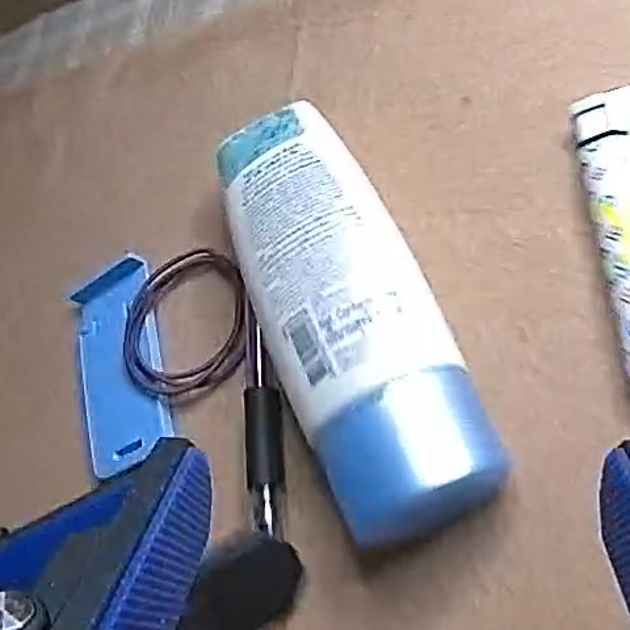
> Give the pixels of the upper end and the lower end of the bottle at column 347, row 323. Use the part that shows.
column 254, row 121 and column 444, row 524
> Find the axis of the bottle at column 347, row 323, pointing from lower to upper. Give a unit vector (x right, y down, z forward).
[-0.34, -0.77, 0.55]
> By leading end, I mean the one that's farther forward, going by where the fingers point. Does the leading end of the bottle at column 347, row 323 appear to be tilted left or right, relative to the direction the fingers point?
Left.
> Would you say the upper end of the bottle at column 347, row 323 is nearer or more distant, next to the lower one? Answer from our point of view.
More distant.
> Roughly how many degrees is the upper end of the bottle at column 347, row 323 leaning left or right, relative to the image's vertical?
25° left.
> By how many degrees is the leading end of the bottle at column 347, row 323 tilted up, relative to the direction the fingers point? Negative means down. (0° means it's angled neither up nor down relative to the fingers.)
36
